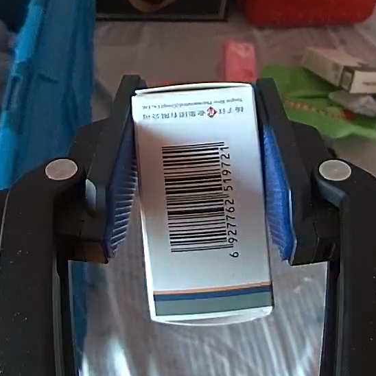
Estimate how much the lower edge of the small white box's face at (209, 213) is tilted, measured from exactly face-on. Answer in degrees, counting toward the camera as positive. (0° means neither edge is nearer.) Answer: -8
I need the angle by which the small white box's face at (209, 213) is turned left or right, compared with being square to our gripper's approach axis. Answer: 2° left
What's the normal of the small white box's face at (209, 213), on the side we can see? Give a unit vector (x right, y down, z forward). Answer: [-0.03, 0.07, -1.00]
